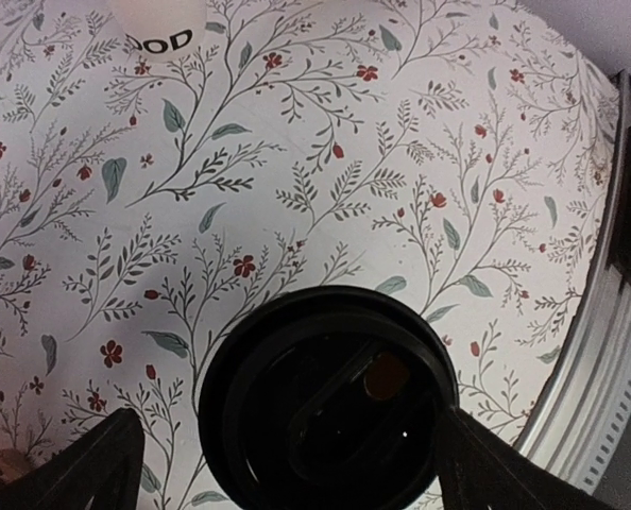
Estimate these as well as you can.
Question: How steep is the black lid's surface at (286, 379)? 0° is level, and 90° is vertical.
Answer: 3 degrees

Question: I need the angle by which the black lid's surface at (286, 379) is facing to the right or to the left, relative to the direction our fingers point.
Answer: to the right by 3 degrees

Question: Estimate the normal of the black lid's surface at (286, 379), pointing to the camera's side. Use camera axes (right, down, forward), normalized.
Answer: [0.11, -0.14, -0.98]

